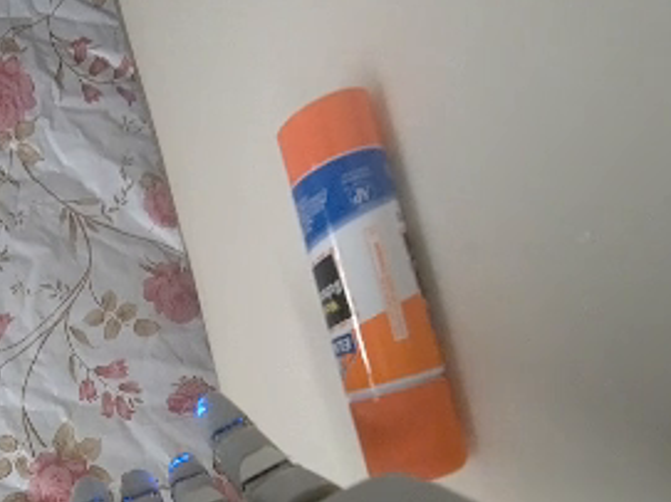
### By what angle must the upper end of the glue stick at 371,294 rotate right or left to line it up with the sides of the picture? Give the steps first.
Ends: upper 321,99; lower 419,481
Result: turn it 14 degrees right

